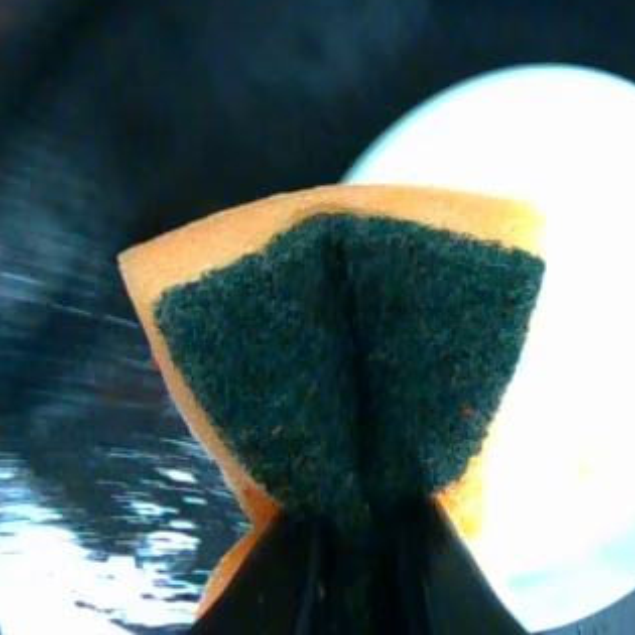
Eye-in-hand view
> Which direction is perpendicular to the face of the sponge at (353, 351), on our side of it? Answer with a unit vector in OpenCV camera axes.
[-0.05, 0.11, -0.99]
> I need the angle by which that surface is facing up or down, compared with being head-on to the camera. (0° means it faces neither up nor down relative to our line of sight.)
9° down
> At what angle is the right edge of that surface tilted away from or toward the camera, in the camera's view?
0°
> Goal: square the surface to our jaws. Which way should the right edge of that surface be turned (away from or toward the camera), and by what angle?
turn it 1° toward the camera
